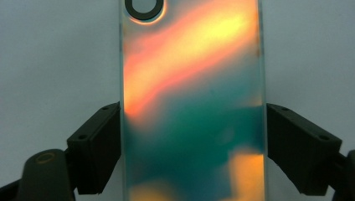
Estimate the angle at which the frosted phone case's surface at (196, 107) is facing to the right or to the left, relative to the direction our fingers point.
2° to the right
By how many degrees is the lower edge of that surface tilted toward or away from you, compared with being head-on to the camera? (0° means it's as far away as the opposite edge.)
3° away from me
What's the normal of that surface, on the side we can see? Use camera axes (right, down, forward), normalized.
[0.03, 0.01, -1.00]
